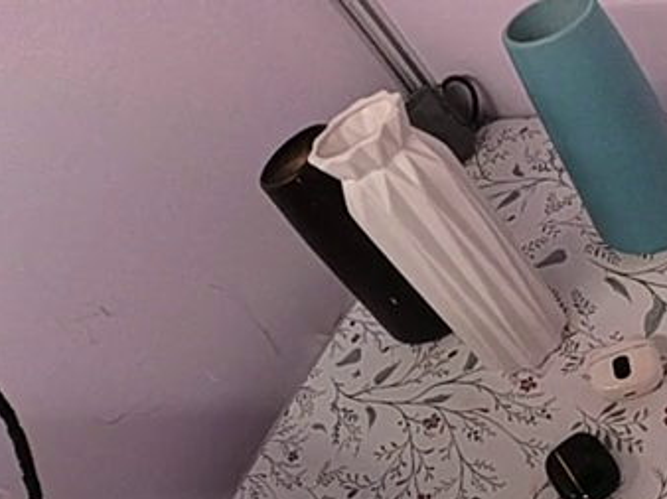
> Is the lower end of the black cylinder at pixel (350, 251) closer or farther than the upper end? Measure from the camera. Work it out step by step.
Ends: lower (430, 346); upper (268, 156)
Axis, upper to lower (right, down, forward): (0.59, 0.68, 0.45)
Result: Farther
